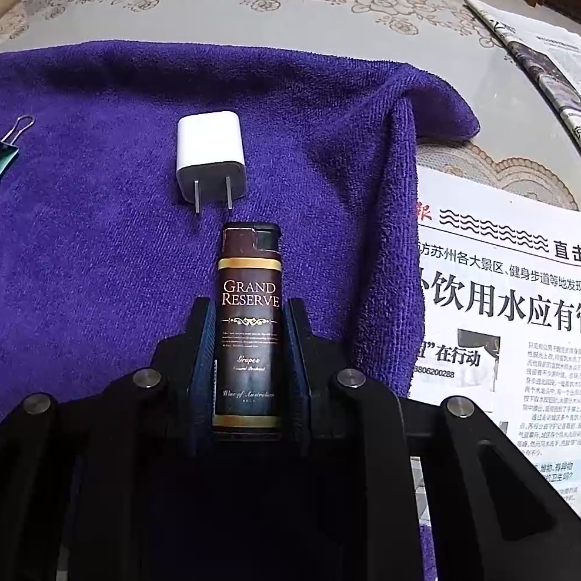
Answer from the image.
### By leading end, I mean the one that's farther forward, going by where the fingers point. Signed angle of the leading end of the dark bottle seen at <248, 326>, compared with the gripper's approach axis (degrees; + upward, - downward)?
44

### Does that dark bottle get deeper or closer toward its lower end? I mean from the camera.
closer

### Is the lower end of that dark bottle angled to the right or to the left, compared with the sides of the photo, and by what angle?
1° left

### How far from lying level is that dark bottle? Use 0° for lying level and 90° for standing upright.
0°

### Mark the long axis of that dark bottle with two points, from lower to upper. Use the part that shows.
<247, 429> and <249, 223>

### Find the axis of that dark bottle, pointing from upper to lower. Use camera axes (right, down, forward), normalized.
[0.04, 0.94, -0.34]

